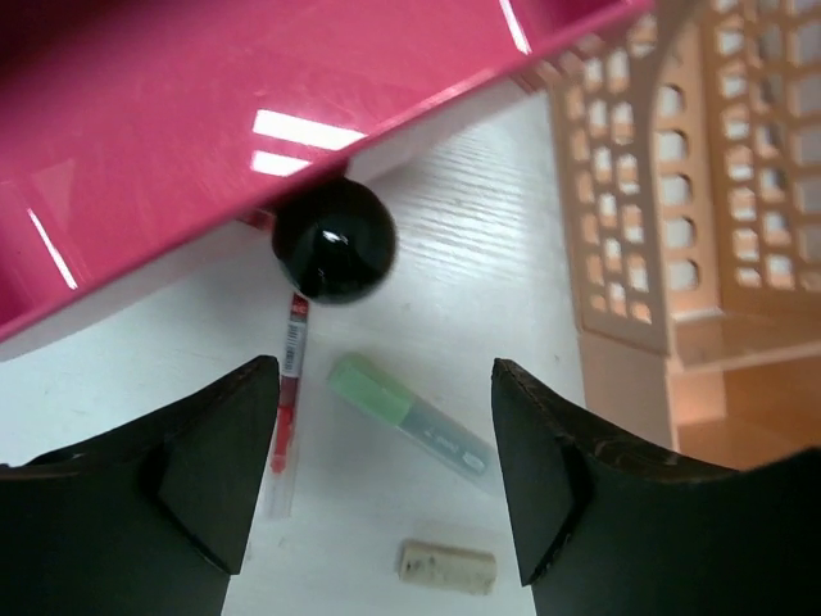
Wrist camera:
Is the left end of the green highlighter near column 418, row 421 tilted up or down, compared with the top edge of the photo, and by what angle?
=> 36 deg up
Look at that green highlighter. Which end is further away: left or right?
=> The right end
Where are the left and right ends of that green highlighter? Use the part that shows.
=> column 337, row 362 and column 504, row 483
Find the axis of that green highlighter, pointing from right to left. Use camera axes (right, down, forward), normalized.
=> [-0.79, -0.60, -0.15]
